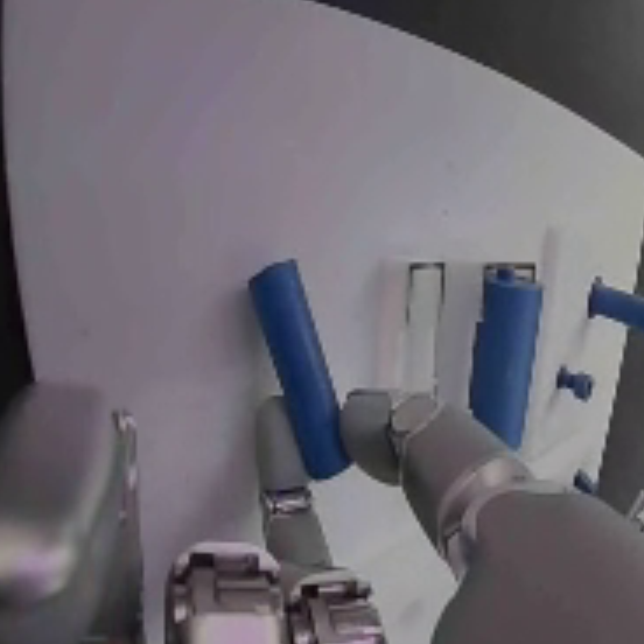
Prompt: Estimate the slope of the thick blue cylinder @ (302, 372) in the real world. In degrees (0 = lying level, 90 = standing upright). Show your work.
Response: Ends: lower (334, 476); upper (271, 266)
Axis, upper to lower (right, down, forward): (0.33, 0.94, 0.07)
Up: (0.58, 0.16, -0.80)
Result: 16°

